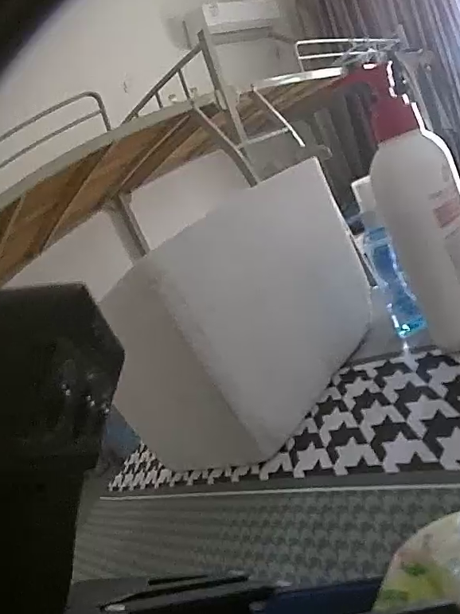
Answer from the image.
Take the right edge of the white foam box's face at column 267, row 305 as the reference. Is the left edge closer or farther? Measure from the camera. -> Closer.
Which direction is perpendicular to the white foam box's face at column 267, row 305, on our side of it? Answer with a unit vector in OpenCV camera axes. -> [0.58, -0.20, -0.79]
